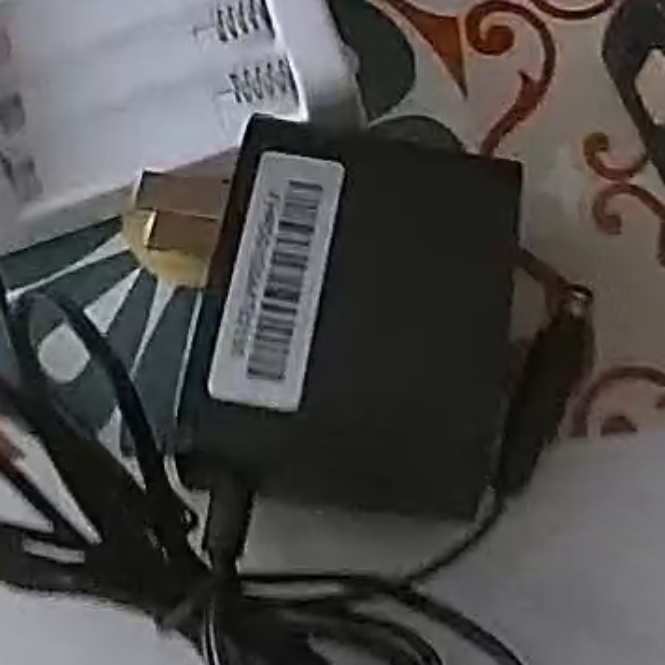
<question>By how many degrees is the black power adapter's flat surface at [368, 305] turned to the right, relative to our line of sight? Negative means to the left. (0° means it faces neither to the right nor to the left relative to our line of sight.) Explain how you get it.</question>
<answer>Normal (right, down, forward): (0.05, -0.38, -0.92)
Result: 5</answer>
